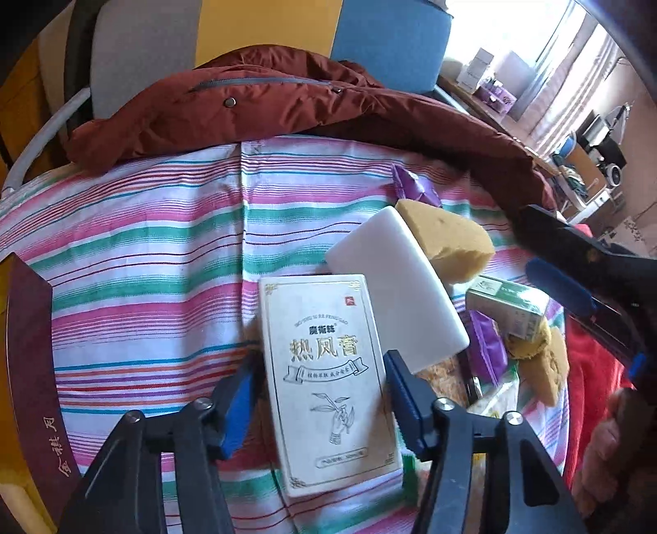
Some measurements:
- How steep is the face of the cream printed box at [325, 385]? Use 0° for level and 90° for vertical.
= 2°
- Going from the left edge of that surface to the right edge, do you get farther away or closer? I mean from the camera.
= farther away
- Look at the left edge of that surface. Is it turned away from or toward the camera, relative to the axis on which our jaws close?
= toward
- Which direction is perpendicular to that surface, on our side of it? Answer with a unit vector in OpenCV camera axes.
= x=0.21, y=-0.48, z=-0.85
